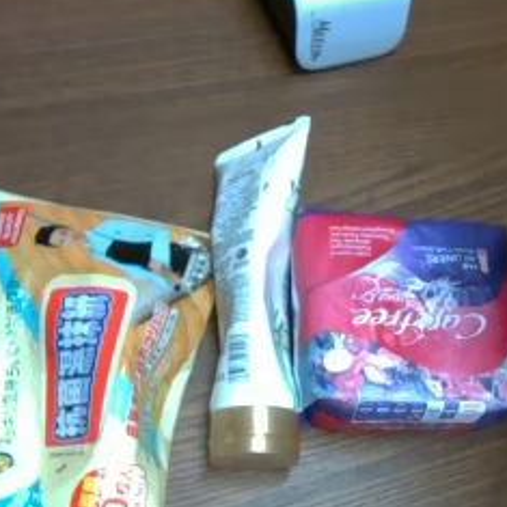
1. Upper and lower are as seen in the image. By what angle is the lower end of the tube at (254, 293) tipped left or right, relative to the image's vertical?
Left by 1 deg.
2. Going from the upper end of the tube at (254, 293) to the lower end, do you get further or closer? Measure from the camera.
Closer.
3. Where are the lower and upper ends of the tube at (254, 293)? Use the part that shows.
(251, 467) and (259, 112)
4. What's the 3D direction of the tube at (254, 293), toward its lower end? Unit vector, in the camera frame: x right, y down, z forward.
x=-0.03, y=0.86, z=-0.51
